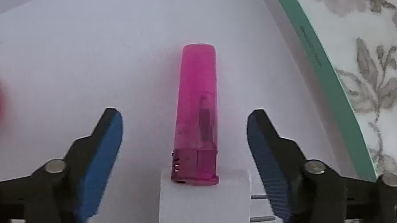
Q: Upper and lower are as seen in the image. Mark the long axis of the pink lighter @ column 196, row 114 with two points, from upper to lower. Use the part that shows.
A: column 199, row 43 and column 193, row 185
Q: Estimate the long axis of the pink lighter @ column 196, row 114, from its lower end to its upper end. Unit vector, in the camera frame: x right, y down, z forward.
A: [0.03, -0.88, 0.47]
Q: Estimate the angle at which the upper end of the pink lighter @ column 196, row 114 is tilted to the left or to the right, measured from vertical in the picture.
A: 2 degrees right
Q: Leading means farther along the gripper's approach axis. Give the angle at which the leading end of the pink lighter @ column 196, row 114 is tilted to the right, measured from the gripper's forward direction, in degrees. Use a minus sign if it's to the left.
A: 4
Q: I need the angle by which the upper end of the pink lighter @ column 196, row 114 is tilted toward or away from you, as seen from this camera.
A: 30 degrees away
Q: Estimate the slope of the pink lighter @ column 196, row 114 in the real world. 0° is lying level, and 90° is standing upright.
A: 18 degrees
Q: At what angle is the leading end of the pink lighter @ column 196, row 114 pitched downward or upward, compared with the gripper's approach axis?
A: 32 degrees up
